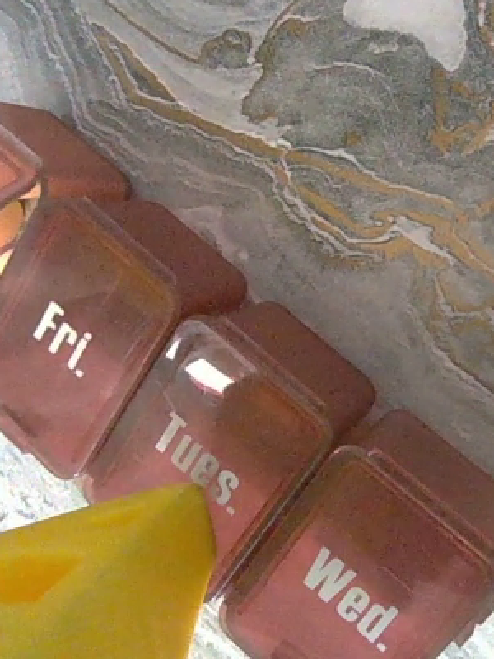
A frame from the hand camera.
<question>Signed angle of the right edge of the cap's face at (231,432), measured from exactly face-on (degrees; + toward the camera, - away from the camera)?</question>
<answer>26</answer>
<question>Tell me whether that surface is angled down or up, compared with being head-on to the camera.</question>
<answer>Down</answer>
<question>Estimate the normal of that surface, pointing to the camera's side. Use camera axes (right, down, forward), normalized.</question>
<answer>x=-0.41, y=0.08, z=-0.91</answer>
